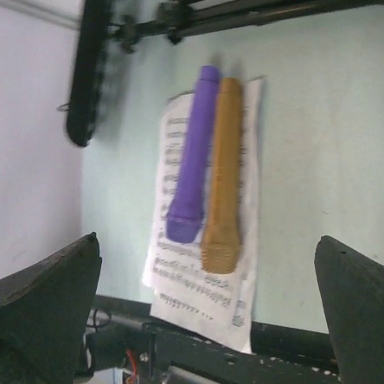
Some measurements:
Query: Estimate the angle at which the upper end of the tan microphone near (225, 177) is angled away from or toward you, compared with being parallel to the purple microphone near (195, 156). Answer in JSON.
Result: {"direction": "away", "degrees": 7}
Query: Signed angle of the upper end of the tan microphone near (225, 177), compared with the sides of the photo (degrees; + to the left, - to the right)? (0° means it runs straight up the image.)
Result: -3
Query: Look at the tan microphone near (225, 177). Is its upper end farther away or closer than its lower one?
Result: farther away
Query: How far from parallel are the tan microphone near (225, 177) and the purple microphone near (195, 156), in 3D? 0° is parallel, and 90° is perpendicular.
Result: 9 degrees
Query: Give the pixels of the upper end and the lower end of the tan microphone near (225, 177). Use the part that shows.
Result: (230, 78) and (220, 273)
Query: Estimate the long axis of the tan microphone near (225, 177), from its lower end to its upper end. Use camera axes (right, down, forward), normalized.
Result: x=0.06, y=-0.99, z=0.13
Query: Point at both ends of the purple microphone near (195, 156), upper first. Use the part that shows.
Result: (209, 65) and (182, 242)
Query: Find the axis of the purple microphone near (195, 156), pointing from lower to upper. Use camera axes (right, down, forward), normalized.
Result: x=0.15, y=-0.99, z=0.00
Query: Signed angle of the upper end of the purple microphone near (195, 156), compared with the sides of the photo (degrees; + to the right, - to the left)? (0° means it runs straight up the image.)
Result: 9
